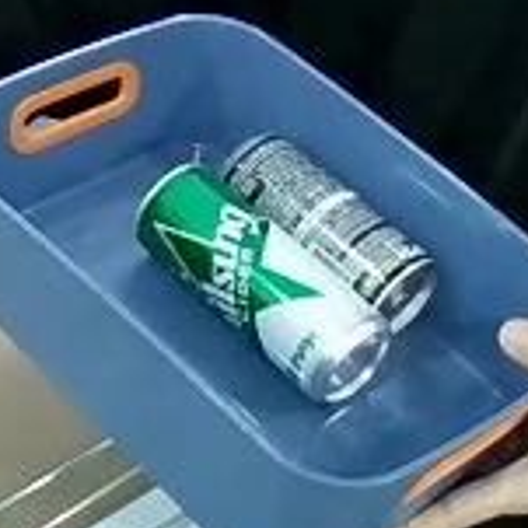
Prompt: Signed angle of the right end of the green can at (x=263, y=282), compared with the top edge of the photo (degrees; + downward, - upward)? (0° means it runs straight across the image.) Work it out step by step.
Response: Ends: right (x=373, y=376); left (x=151, y=191)
Result: 40

